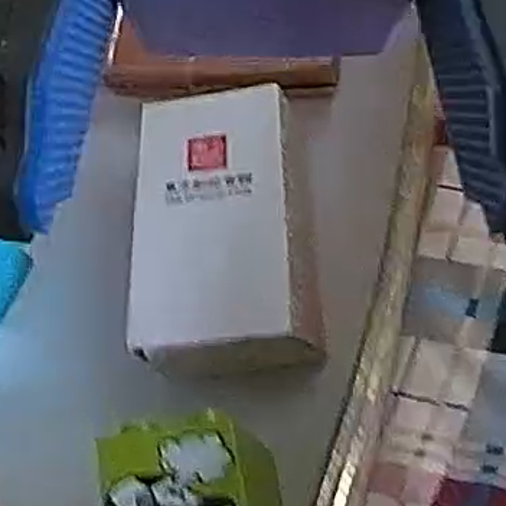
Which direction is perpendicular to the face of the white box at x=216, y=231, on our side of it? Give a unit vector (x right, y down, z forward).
[-0.26, -0.36, -0.90]
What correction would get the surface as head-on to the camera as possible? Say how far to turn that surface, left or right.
turn it 18° right
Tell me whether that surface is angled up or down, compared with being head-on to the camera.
up
